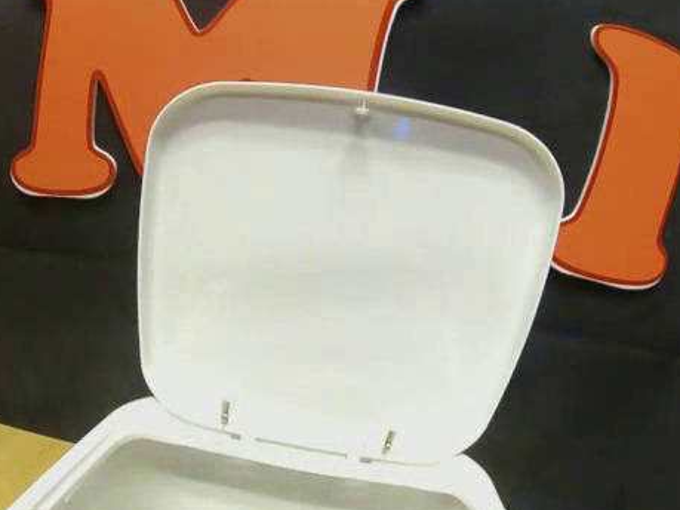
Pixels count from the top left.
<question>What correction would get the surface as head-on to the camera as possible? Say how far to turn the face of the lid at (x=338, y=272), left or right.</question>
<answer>turn it right by 6°</answer>
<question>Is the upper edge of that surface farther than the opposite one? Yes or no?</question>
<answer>no</answer>
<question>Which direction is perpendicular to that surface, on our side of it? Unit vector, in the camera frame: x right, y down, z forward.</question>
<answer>(-0.10, 0.18, -0.98)</answer>
